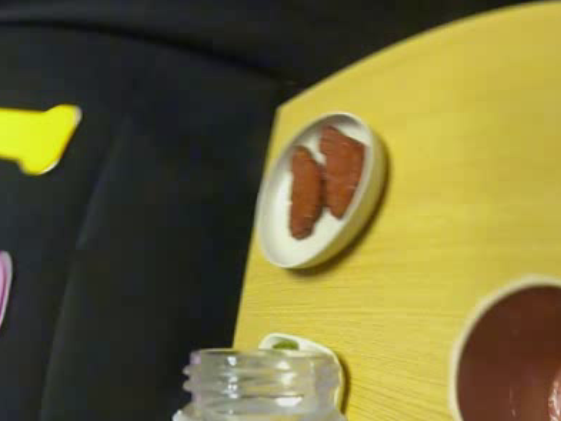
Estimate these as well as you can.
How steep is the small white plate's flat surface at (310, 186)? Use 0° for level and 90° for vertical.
1°
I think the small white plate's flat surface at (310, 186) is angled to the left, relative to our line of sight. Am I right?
Yes
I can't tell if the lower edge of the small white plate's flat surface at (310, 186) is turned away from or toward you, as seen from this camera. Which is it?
Toward
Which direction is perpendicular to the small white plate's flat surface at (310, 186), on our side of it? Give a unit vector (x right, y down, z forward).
(-0.87, -0.32, -0.38)
